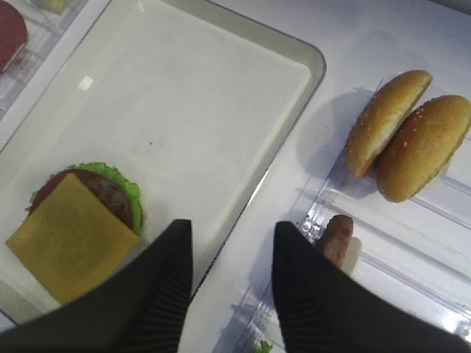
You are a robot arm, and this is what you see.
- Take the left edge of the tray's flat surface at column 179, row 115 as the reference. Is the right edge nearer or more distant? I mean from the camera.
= nearer
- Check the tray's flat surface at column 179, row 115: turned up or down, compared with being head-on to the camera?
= up
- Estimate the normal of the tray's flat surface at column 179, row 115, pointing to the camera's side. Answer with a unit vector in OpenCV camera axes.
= (-0.15, -0.24, -0.96)
